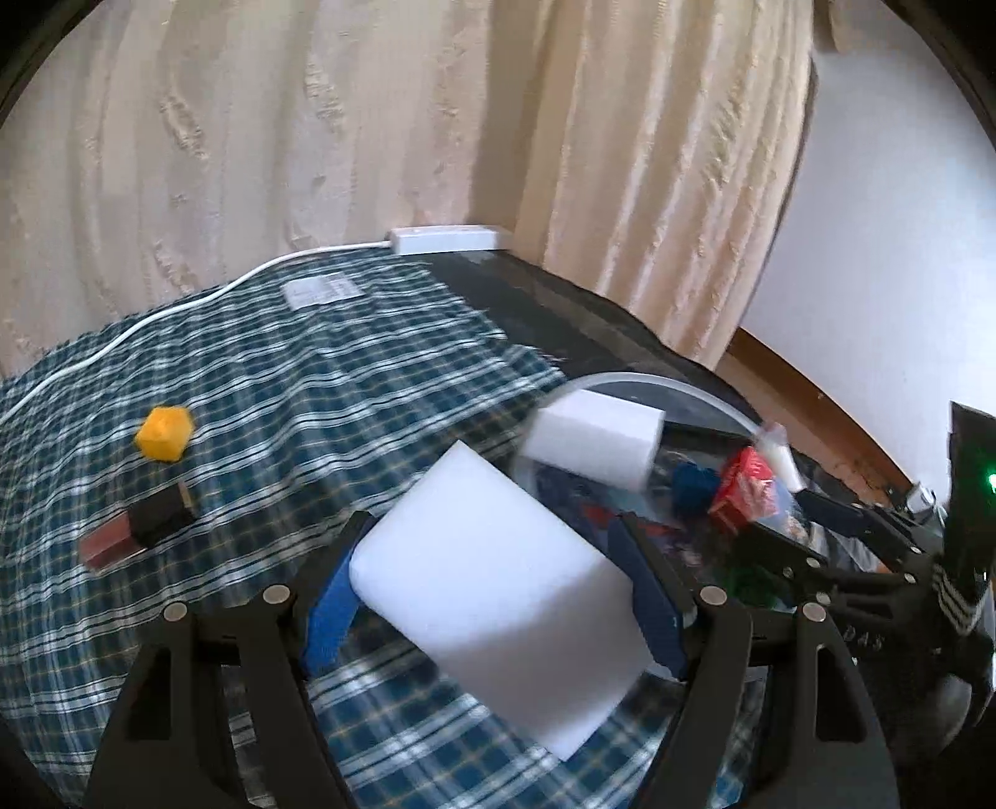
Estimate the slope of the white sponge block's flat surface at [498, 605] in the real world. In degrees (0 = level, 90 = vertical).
19 degrees.
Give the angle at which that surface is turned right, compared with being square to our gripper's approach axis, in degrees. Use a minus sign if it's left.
4
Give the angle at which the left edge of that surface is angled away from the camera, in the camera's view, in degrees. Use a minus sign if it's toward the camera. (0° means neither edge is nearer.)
-5
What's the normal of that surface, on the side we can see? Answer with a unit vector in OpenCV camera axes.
(0.08, -0.51, -0.86)
